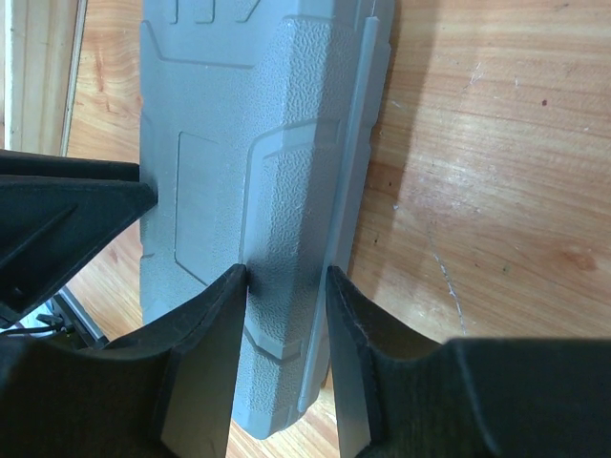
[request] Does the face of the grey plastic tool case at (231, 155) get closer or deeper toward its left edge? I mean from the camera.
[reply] deeper
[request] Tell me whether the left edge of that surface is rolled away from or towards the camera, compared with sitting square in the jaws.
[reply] away from the camera
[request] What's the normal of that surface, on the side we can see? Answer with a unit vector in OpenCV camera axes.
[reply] x=-0.66, y=0.18, z=-0.73
